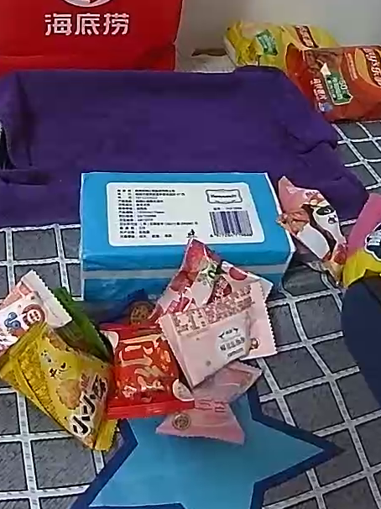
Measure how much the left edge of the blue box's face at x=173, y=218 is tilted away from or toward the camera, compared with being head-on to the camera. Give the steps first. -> Normal (right, down, forward): [0.14, -0.62, -0.77]
Result: toward by 9°
